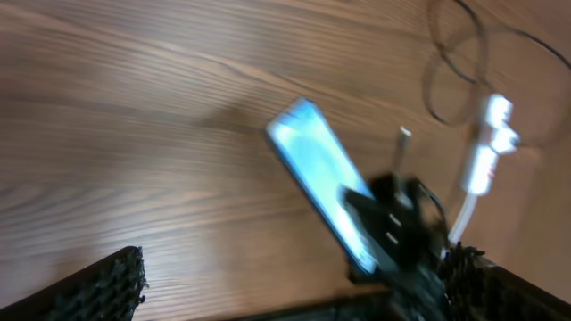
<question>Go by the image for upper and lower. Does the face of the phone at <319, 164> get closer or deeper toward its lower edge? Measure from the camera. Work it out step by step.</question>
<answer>Normal (right, down, forward): (0.64, -0.25, -0.73)
Result: closer</answer>
